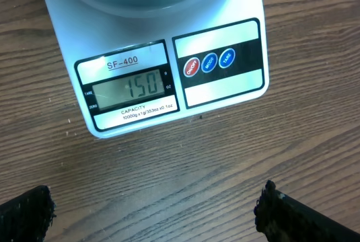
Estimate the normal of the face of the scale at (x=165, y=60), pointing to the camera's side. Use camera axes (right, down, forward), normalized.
[0.21, 0.27, -0.94]

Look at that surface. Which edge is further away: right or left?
Right

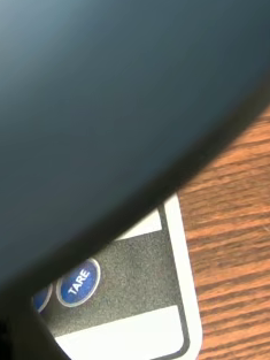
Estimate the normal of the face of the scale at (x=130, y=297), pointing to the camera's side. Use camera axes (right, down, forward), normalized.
[0.40, 0.14, -0.91]

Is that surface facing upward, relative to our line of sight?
Nope

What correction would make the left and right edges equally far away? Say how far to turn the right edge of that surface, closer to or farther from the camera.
Turn it 24 degrees closer to the camera

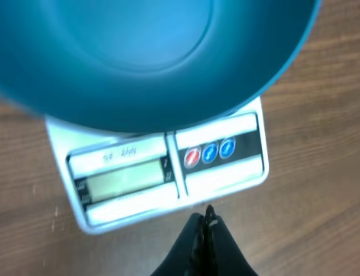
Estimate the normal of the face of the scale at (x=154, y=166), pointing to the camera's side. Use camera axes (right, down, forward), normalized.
[0.16, 0.16, -0.97]

